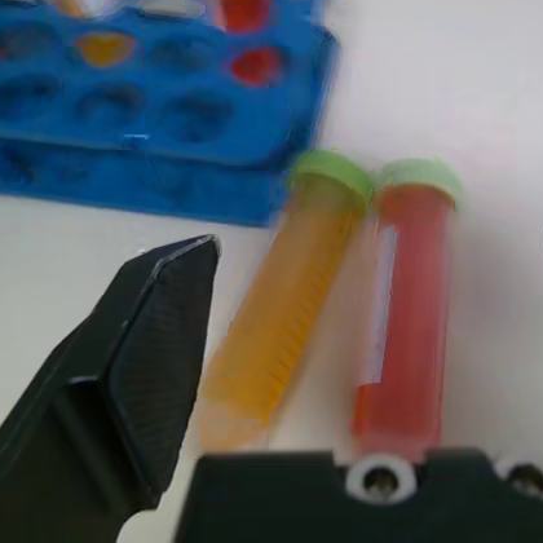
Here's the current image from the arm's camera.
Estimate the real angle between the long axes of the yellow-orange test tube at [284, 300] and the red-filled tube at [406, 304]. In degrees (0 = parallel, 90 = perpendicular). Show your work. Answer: Ends: upper [348, 159]; lower [215, 454]
Axis, lower to upper (right, down, forward): x=0.40, y=-0.84, z=0.36
Other ends: upper [415, 160]; lower [396, 458]
Other axis, lower to upper: x=0.19, y=-0.87, z=0.45
Result: 13°
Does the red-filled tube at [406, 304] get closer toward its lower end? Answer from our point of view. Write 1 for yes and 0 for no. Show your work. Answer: Ends: lower [396, 458]; upper [415, 160]
Axis, upper to lower (right, down, forward): x=-0.19, y=0.87, z=-0.45
Result: 1
